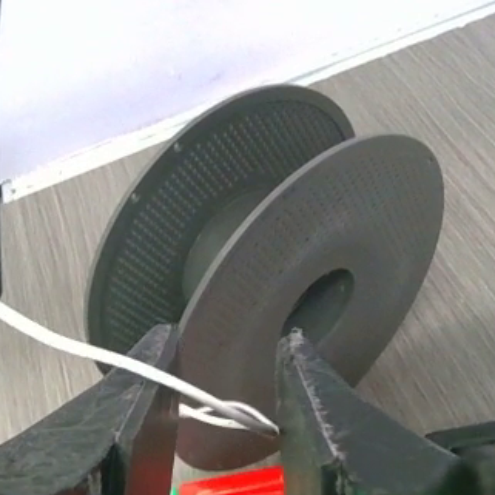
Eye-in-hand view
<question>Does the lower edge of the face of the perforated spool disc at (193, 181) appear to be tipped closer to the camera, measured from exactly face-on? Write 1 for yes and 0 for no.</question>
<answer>0</answer>
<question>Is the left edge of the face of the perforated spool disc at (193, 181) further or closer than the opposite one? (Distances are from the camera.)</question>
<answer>closer</answer>
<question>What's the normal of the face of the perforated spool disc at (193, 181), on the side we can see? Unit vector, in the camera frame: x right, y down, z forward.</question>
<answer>[0.66, 0.43, -0.62]</answer>
